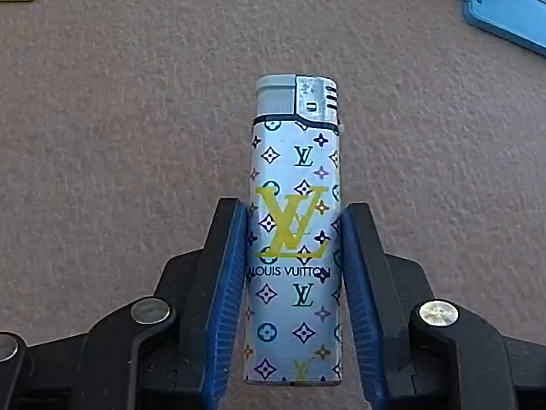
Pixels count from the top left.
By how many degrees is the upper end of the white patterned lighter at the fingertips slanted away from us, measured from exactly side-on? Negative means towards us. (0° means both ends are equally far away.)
16
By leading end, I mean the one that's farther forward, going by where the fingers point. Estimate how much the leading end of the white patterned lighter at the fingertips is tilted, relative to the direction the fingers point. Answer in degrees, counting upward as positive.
44
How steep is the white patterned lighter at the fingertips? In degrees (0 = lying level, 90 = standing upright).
0°
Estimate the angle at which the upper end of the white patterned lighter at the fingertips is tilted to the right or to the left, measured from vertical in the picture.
right by 1°
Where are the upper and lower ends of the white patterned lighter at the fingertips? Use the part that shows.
(296, 75) and (290, 385)
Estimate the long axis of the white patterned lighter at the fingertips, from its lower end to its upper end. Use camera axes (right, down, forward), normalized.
(0.03, -0.96, 0.29)
